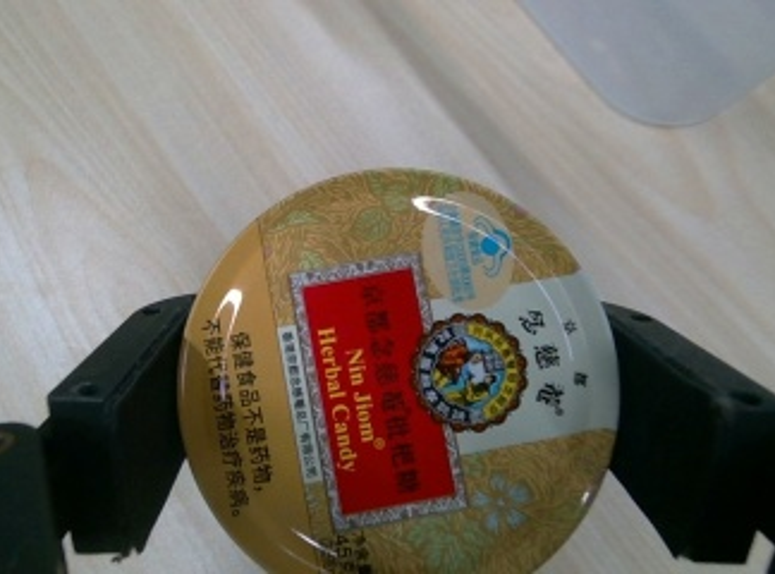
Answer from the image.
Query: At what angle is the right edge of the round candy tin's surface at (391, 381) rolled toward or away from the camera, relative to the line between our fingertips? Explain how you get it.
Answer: Normal (right, down, forward): (0.09, -0.08, -0.99)
Line between the fingertips: (0.99, 0.01, 0.11)
Result: Toward by 1°
